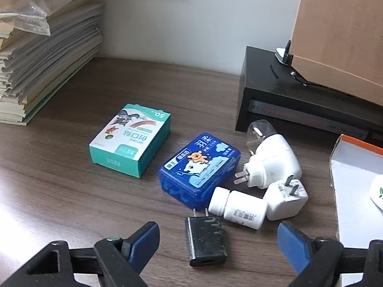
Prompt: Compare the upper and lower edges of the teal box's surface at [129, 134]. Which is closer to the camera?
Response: lower

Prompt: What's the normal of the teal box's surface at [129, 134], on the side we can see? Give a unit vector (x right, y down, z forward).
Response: x=0.09, y=-0.74, z=-0.66

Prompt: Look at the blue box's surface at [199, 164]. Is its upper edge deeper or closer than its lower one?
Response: deeper

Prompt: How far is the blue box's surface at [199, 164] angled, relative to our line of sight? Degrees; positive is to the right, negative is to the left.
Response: 7

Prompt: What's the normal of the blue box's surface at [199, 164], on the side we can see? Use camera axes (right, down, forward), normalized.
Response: x=0.07, y=-0.75, z=-0.66

